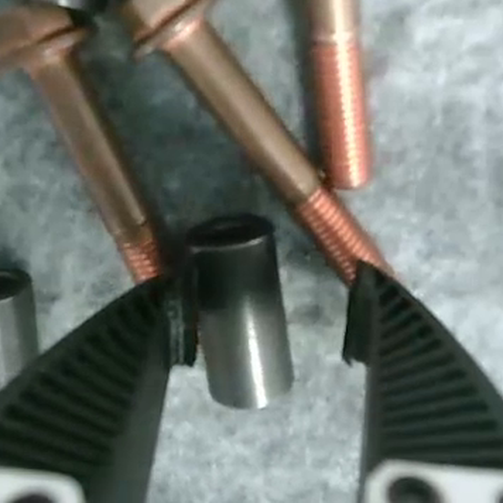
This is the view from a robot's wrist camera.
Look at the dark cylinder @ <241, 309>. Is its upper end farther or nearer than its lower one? Nearer.
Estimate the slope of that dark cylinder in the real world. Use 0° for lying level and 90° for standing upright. 2°.
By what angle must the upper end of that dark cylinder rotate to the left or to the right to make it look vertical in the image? Turn it right by 8°.
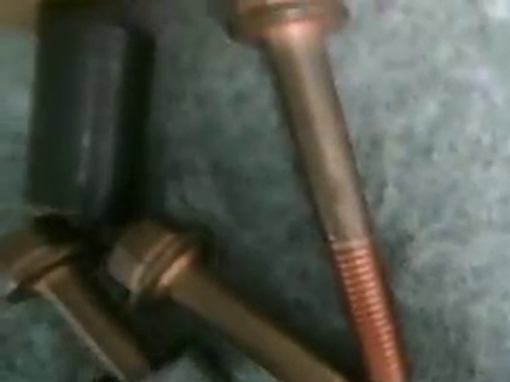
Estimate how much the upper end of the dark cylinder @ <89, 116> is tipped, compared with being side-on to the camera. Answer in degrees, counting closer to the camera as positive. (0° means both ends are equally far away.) 5
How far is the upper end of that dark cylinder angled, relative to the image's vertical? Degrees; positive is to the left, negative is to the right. -7
